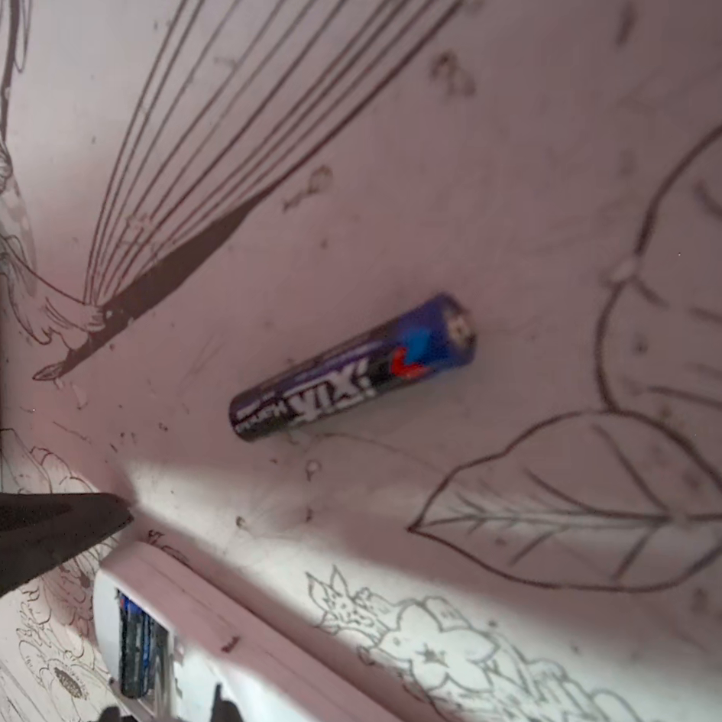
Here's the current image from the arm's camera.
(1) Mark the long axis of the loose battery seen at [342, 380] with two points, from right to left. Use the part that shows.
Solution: [472, 323] and [231, 428]
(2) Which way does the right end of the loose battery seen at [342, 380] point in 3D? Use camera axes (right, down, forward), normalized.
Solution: x=0.81, y=-0.35, z=-0.47
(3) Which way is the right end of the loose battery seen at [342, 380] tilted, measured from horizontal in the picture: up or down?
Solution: up
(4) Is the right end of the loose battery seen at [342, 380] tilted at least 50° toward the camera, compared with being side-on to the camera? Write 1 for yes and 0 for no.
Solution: 0
